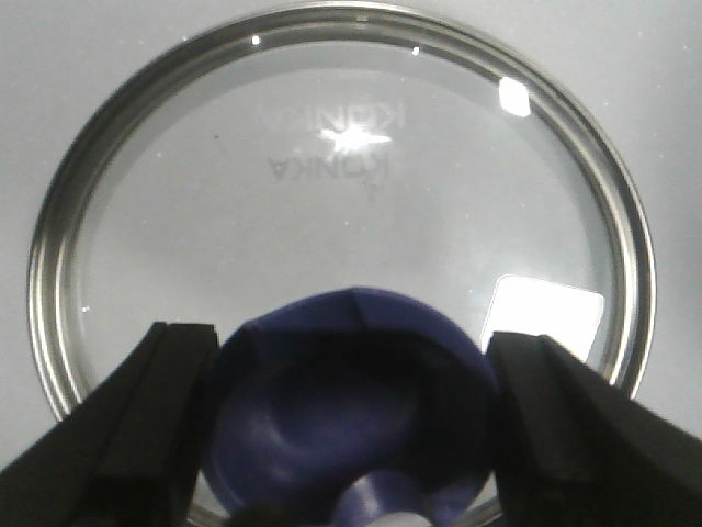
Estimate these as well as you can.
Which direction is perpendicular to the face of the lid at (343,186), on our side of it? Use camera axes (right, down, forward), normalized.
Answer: x=0.01, y=0.29, z=-0.96
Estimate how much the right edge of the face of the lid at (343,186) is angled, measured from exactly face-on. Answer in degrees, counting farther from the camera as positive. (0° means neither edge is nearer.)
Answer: 0
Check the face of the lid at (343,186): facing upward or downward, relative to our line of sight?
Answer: down
